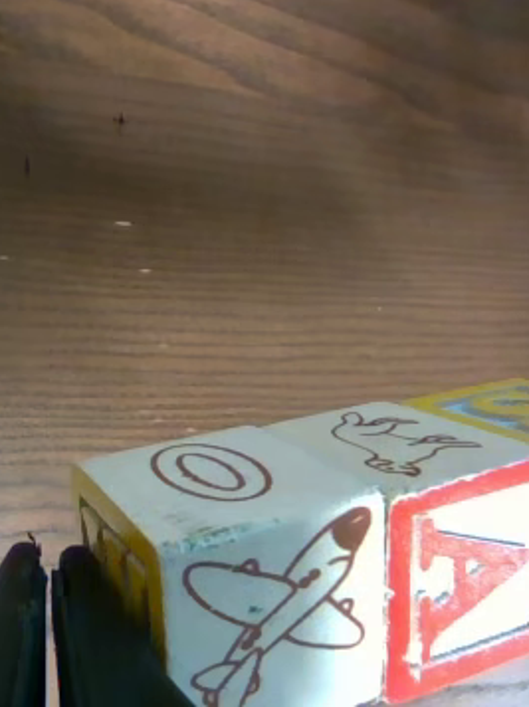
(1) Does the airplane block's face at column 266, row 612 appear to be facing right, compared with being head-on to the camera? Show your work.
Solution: Normal (right, down, forward): [0.57, 0.18, -0.81]
Result: yes
